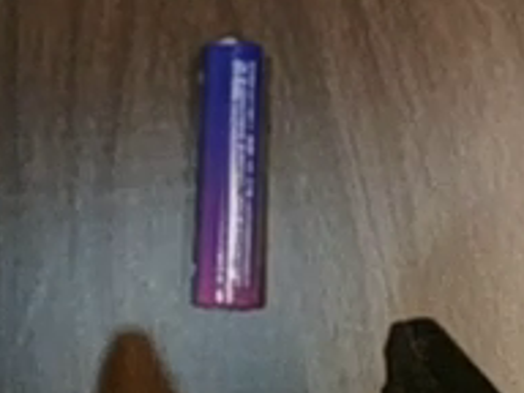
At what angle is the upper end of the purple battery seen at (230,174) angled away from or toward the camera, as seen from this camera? 6 deg away
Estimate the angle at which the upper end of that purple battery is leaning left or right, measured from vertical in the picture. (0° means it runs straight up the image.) 1 deg right
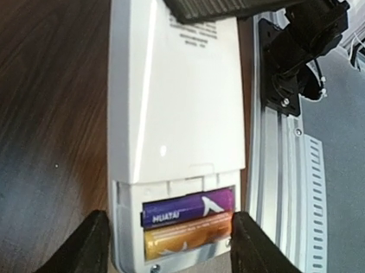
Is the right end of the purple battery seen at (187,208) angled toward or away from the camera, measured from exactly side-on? away
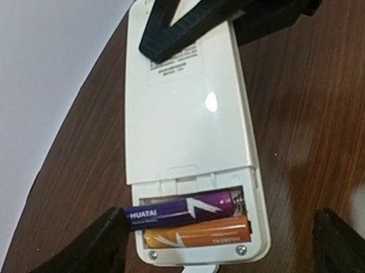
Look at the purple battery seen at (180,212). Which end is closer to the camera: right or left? right
